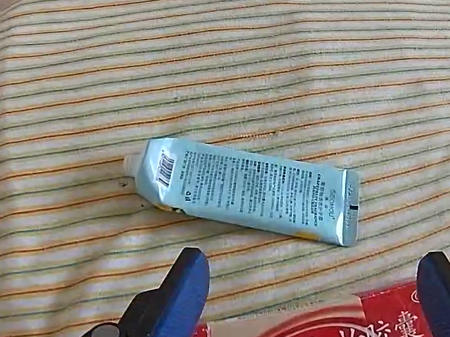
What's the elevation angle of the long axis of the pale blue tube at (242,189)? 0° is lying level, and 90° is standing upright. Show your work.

Ends: right (360,215); left (124,160)
Axis, left to right (right, down, forward): (0.97, 0.23, 0.07)
Up: (0.07, -0.41, -0.91)
Result: 5°.

